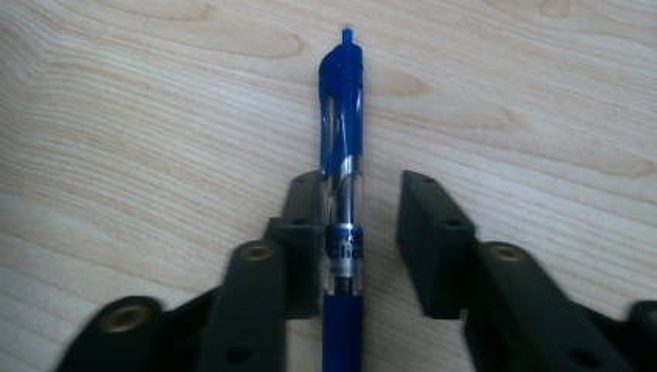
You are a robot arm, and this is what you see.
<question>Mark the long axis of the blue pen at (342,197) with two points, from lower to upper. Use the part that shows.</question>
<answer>(346,371) and (338,28)</answer>
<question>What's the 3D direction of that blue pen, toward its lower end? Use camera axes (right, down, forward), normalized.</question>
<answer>x=0.01, y=0.96, z=-0.27</answer>
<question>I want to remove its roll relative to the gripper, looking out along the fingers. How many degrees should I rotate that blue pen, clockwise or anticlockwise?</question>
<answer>turn it 1 degree clockwise</answer>
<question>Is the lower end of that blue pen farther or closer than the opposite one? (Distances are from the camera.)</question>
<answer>closer</answer>
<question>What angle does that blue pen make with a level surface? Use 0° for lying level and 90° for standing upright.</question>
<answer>1 degree</answer>
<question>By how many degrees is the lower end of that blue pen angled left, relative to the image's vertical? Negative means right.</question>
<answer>-1</answer>
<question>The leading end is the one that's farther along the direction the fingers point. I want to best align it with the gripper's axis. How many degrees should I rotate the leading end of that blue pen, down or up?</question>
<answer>turn it 56 degrees down</answer>
